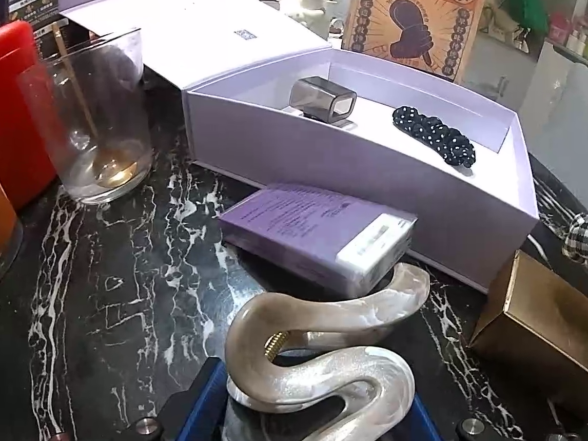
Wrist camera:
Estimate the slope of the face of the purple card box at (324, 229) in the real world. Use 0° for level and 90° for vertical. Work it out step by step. Normal (right, down, forward): (-0.13, -0.84, -0.52)
Up: (0.06, -0.74, -0.67)
Result: 15°
